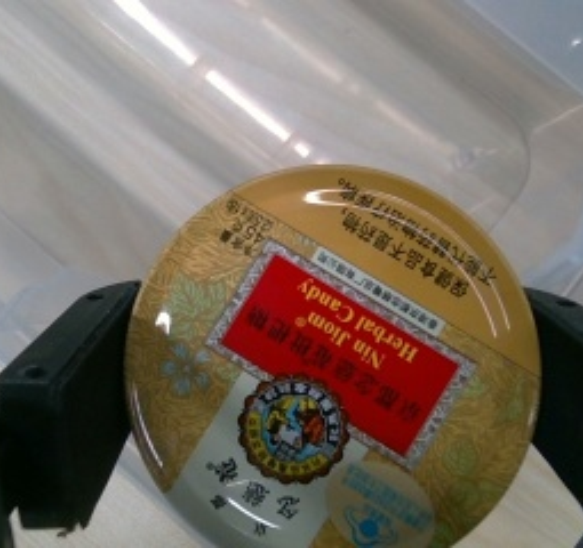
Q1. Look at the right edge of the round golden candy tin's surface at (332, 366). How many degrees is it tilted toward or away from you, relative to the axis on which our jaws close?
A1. 3 degrees toward me

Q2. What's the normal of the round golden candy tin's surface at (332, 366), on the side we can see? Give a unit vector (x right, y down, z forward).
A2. (0.00, -0.05, -1.00)

